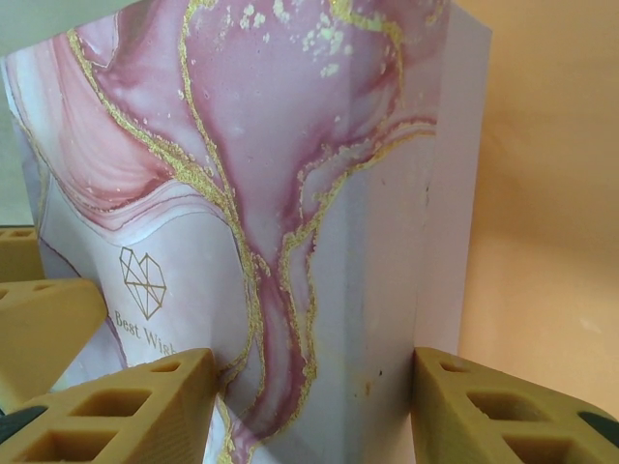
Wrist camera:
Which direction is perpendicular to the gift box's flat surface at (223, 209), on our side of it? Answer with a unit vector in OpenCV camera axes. (-0.60, 0.24, -0.77)
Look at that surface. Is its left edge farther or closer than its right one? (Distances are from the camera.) Farther.
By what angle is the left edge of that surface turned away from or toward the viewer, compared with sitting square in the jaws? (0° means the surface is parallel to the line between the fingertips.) Away by 36°.
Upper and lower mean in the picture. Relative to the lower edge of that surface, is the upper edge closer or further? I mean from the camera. Closer.
